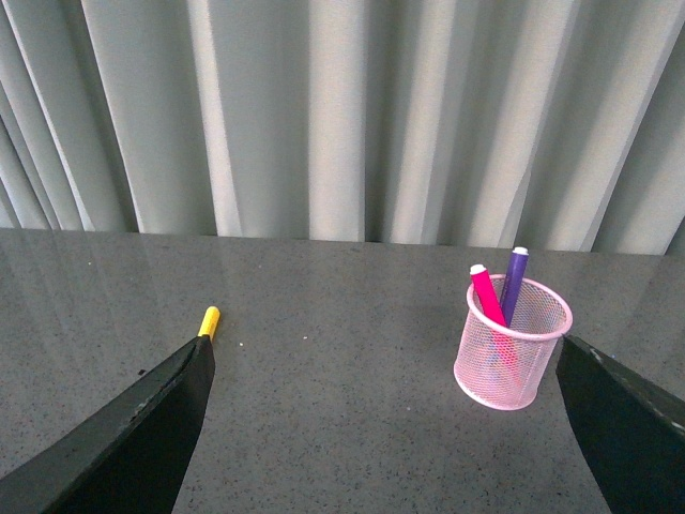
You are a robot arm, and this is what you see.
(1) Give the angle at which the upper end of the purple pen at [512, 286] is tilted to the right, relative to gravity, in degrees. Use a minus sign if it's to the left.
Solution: -3
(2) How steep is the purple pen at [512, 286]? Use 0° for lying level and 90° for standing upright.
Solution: 87 deg
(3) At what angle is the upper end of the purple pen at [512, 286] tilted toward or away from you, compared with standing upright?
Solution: Away by 1 deg
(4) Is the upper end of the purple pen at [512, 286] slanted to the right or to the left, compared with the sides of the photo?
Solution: Right
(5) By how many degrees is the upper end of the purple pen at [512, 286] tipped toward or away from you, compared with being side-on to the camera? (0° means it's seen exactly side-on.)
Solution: Toward by 30 deg
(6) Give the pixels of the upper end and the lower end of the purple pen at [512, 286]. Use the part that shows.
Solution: [521, 247] and [503, 325]
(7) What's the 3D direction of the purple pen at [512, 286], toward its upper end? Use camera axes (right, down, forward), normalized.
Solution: (0.00, -0.88, -0.47)
